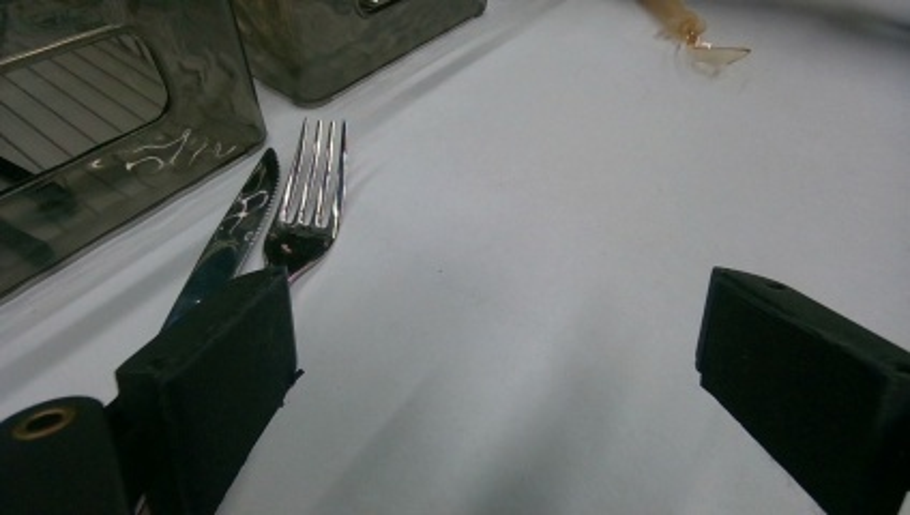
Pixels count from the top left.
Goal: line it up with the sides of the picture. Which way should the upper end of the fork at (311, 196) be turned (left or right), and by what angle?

turn it left by 13 degrees

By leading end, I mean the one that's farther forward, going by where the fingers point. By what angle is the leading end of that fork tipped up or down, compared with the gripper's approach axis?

up by 33 degrees

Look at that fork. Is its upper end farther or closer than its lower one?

farther

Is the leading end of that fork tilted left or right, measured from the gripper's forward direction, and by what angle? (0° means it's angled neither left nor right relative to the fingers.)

left by 3 degrees

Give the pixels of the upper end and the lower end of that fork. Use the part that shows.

(329, 117) and (294, 273)

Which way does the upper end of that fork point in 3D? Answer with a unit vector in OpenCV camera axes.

(-0.04, -0.77, 0.64)

